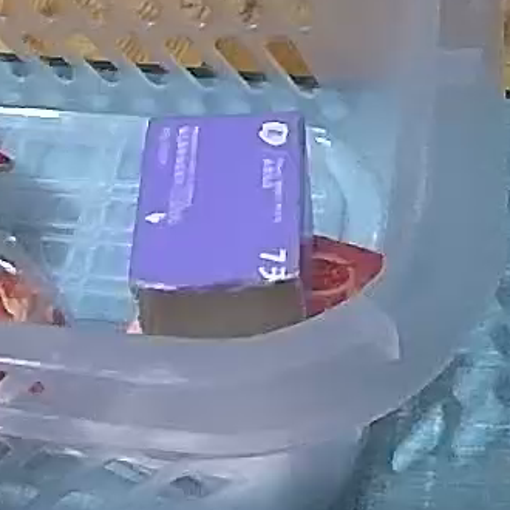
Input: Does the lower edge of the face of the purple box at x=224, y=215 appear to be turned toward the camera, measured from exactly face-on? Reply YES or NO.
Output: YES
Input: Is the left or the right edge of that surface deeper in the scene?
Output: left
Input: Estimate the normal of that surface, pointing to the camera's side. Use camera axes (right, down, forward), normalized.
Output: (-0.12, -0.60, -0.79)
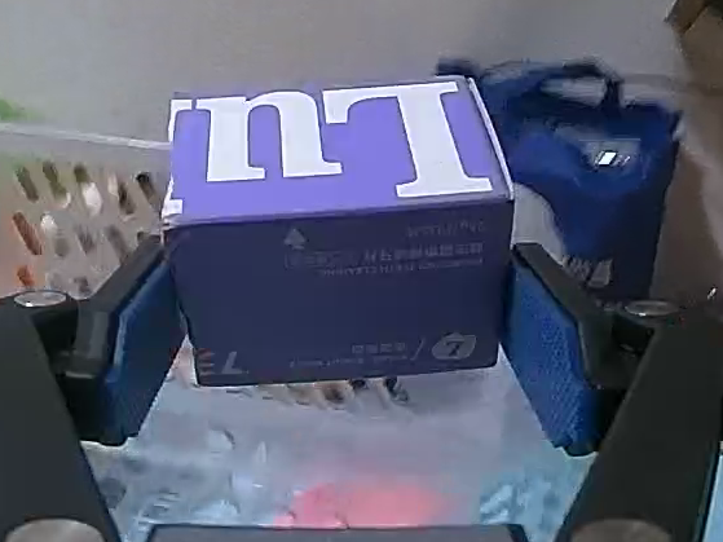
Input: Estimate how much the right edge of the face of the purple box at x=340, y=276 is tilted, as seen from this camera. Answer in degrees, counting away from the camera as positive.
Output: 3
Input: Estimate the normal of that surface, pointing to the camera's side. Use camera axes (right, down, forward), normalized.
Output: (0.06, 0.50, -0.86)
